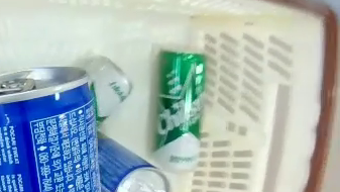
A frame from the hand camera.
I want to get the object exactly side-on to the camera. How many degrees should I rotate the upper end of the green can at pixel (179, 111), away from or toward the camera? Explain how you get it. Ends: upper (183, 52); lower (173, 171)
Axis, lower to upper (right, down, forward): (0.08, -0.99, -0.08)
Result: Turn it 7° away from the camera
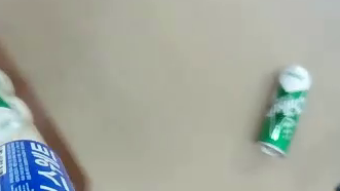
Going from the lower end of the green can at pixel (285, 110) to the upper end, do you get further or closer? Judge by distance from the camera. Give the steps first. Ends: upper (299, 65); lower (268, 154)
Axis, lower to upper (right, down, forward): (0.42, -0.88, 0.21)
Result: Further
